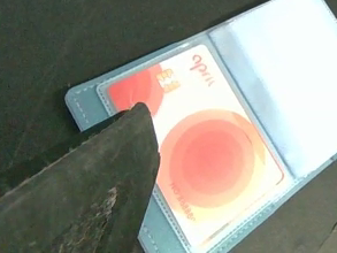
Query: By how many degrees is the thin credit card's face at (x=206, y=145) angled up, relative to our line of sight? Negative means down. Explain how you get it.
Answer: Normal (right, down, forward): (0.18, -0.20, -0.96)
Result: 10
